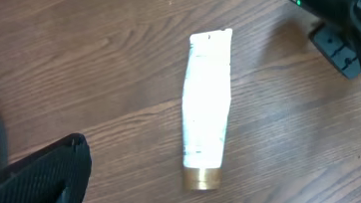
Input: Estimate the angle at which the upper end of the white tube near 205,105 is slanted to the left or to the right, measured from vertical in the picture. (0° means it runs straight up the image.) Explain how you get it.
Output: Ends: upper 210,27; lower 199,189
Result: Right by 4 deg
